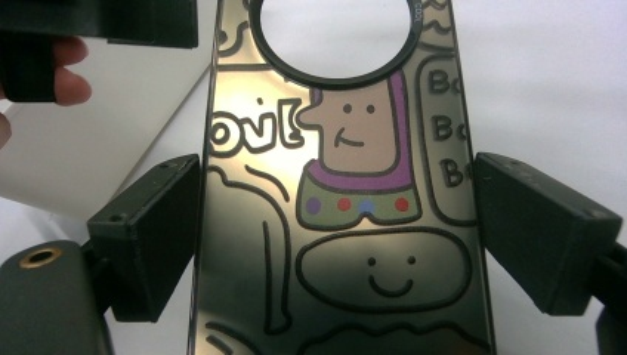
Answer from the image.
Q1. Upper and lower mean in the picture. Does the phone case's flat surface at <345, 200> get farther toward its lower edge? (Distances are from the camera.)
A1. no

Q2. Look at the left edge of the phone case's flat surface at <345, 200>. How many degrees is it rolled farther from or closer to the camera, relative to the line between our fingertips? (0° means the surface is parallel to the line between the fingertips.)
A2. farther from the camera by 2°

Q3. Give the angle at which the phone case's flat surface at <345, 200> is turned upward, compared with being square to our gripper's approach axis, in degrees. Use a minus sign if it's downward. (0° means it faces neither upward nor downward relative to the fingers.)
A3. 31

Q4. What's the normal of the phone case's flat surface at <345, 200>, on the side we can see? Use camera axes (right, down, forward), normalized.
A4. x=-0.02, y=-0.25, z=-0.97

